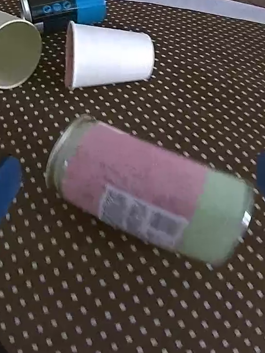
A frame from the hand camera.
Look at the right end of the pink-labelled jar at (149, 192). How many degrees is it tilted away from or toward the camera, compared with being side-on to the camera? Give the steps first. Ends: right (245, 232); left (55, 143)
Axis, left to right (right, down, forward): [0.88, 0.44, -0.17]
Result: 6° toward
